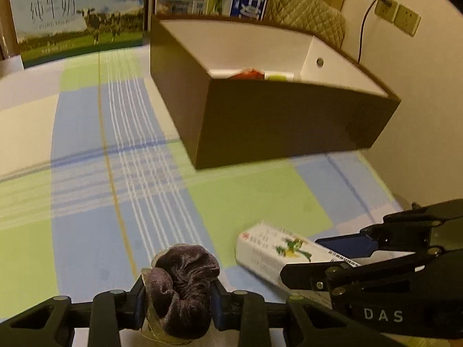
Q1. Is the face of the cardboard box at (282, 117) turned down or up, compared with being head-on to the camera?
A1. down

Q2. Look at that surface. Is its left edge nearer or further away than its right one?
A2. nearer

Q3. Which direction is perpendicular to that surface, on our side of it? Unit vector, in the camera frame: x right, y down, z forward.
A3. x=0.38, y=0.75, z=-0.54

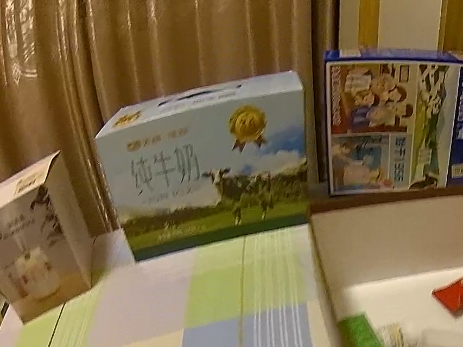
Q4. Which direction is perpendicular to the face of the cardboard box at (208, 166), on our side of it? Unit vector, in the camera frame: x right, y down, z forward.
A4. x=-0.02, y=0.39, z=-0.92

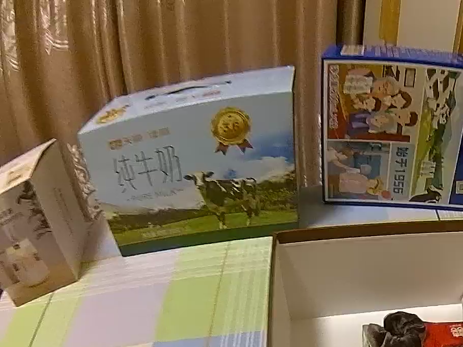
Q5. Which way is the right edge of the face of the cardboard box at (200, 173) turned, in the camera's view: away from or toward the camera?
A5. toward the camera

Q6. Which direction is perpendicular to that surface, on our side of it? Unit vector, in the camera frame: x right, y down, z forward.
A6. x=-0.12, y=0.46, z=-0.88

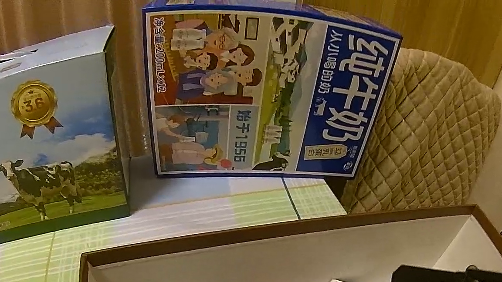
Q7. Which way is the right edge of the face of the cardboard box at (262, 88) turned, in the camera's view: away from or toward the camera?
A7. away from the camera

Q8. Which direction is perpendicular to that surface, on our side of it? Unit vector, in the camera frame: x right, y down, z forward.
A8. x=0.12, y=0.52, z=-0.85

